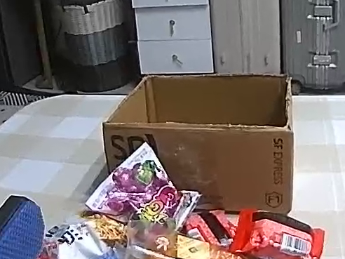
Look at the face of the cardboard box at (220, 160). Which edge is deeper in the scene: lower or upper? lower
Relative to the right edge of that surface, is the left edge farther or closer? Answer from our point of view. farther
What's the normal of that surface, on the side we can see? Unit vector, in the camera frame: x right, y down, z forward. (-0.28, 0.43, -0.86)
